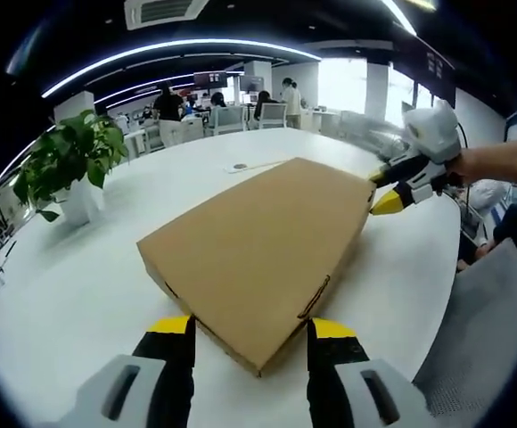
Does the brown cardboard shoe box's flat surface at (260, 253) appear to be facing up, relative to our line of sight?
Yes.
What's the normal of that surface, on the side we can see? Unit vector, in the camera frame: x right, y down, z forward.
x=0.00, y=-0.81, z=-0.59
